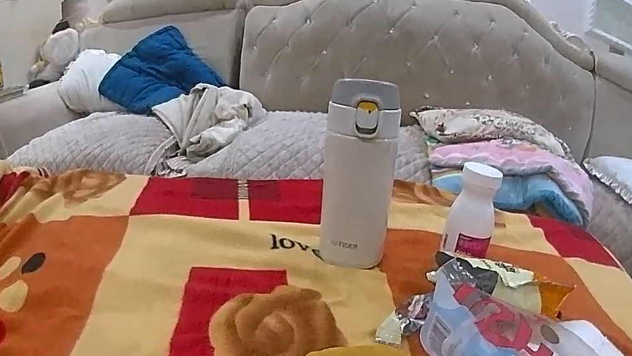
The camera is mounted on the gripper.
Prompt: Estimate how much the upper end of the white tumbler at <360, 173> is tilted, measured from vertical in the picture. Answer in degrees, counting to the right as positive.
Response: 5

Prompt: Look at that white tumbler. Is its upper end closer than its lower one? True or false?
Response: true

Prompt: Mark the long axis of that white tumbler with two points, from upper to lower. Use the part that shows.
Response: <366, 79> and <351, 267>

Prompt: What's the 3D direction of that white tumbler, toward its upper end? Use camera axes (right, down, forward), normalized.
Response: x=0.03, y=-0.94, z=-0.35

